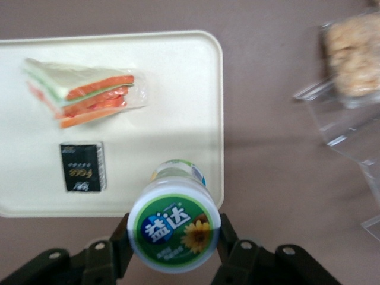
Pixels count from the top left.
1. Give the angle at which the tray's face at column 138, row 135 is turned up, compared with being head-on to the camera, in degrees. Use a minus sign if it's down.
-11
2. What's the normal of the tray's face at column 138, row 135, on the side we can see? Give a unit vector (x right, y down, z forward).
x=-0.05, y=0.21, z=-0.98
